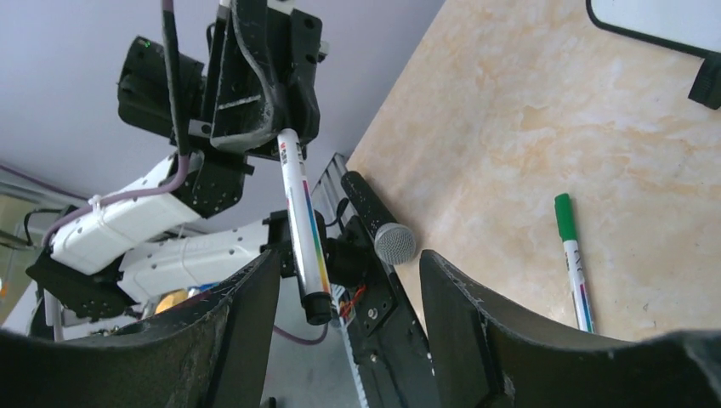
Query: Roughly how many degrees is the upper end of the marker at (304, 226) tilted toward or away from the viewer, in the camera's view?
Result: 37 deg away
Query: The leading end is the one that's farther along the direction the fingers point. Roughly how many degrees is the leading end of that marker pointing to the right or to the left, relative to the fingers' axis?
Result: 14 deg left
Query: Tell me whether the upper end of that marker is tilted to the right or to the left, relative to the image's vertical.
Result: left
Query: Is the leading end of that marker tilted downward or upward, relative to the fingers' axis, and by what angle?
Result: 4 deg up
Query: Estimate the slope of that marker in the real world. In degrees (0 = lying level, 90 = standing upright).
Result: 10 deg
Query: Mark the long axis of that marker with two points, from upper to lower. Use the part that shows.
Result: (285, 129) and (322, 324)
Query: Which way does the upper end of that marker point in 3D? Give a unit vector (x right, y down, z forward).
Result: x=-0.24, y=-0.78, z=0.58
